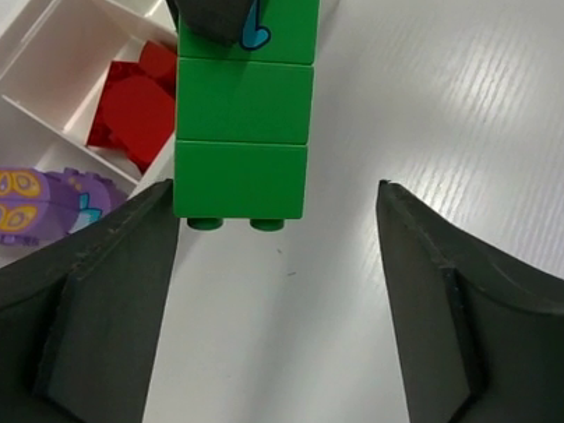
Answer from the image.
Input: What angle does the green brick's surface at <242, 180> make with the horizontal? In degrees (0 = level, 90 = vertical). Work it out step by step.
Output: Normal (right, down, forward): [0.07, 0.29, -0.95]
Up: [-0.19, -0.20, -0.96]
Result: 32°
